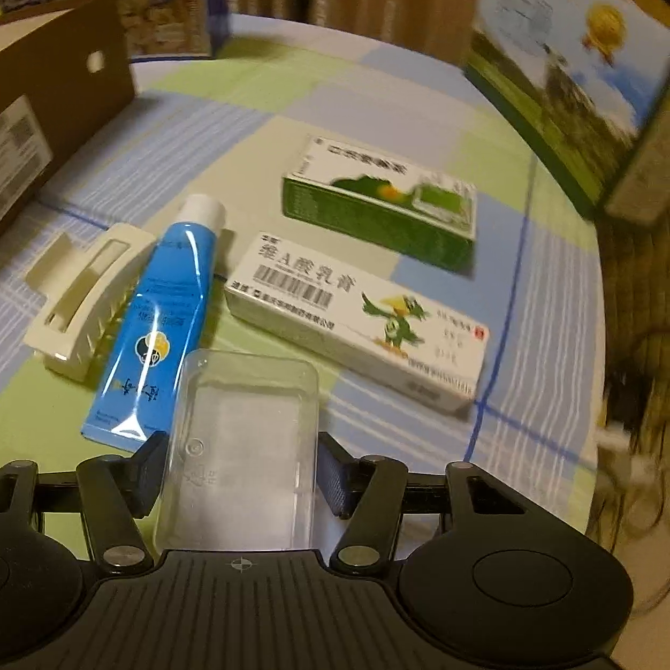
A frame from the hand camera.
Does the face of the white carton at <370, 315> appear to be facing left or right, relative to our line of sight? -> Right.
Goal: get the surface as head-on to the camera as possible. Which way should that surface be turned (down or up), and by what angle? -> Turn it down by 27 degrees.
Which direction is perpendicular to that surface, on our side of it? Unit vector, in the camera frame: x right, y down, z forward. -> (0.12, -0.41, -0.91)
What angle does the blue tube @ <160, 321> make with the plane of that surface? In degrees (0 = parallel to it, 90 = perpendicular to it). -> 5 degrees.
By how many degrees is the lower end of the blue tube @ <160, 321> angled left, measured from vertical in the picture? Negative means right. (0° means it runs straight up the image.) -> 19
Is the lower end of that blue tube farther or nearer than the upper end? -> Nearer.
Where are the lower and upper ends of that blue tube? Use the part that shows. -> <119, 449> and <207, 196>
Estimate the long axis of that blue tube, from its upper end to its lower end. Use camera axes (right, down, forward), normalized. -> (-0.19, 0.92, -0.34)
